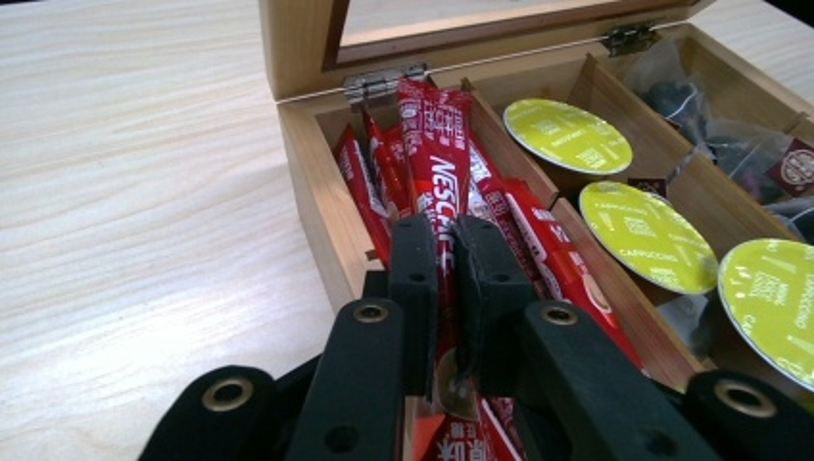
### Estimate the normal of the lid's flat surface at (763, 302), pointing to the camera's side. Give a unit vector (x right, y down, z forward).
[-0.06, -0.62, -0.78]

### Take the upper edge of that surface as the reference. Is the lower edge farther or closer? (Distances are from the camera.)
Closer

